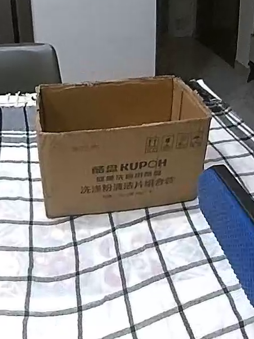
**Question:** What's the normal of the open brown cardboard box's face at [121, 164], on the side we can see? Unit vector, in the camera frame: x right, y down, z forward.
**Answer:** x=0.20, y=0.63, z=-0.75

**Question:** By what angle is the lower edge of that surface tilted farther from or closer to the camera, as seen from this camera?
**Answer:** 39° farther

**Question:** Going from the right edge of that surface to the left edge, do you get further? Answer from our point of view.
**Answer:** No

